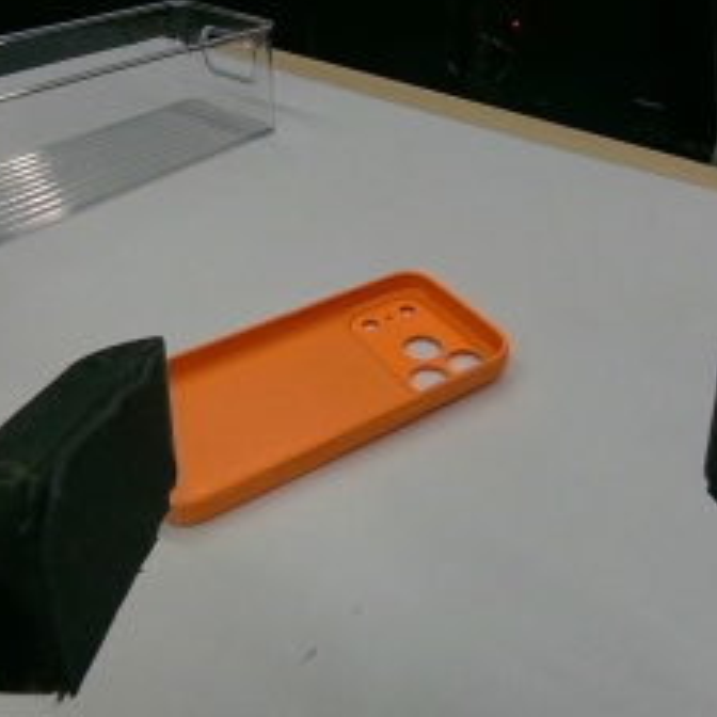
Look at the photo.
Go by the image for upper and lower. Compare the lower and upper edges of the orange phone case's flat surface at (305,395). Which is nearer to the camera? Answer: lower
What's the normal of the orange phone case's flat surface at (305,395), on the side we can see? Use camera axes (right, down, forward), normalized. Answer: [0.00, -0.76, -0.65]
